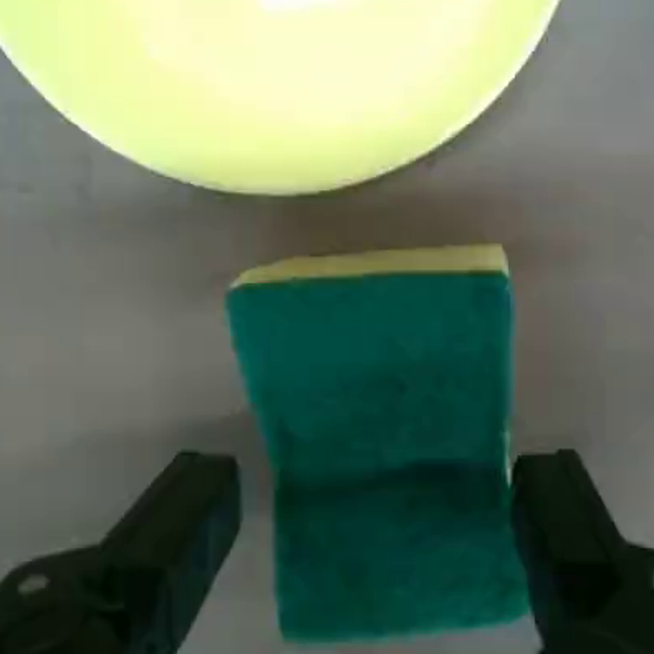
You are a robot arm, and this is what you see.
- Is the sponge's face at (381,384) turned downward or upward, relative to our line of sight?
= Downward.
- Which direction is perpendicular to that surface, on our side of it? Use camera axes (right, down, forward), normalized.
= (-0.13, 0.40, -0.91)
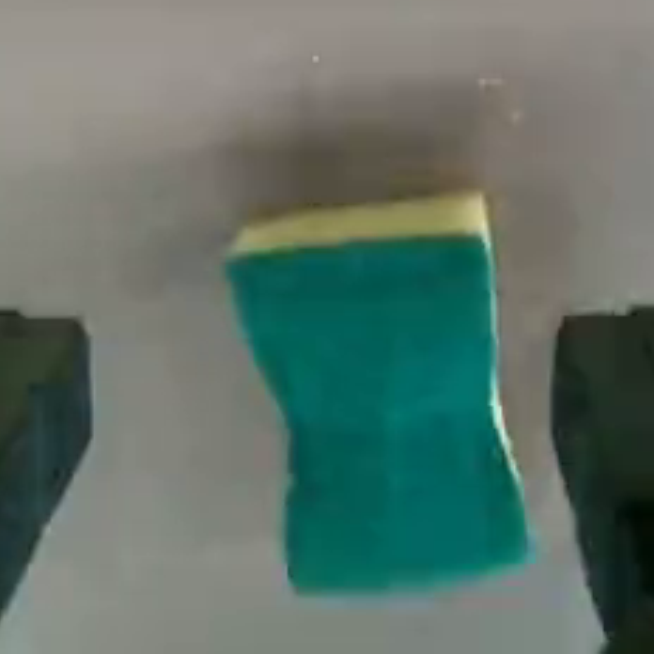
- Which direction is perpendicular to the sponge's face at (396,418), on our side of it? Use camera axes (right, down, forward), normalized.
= (-0.11, 0.46, -0.88)
